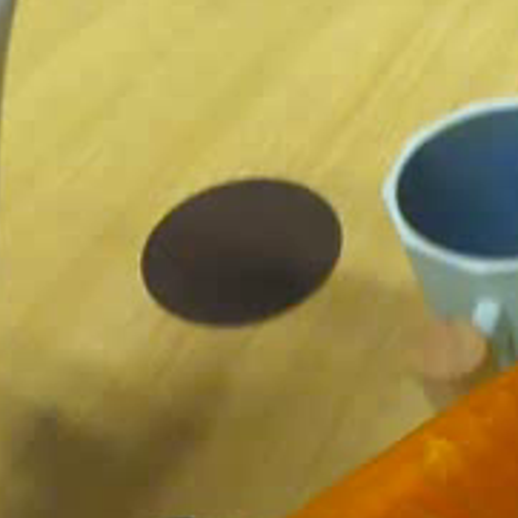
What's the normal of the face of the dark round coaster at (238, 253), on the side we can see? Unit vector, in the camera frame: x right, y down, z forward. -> x=-0.34, y=-0.62, z=-0.71
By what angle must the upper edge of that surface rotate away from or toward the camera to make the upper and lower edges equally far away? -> turn it toward the camera by 42 degrees
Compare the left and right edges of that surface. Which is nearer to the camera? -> the right edge
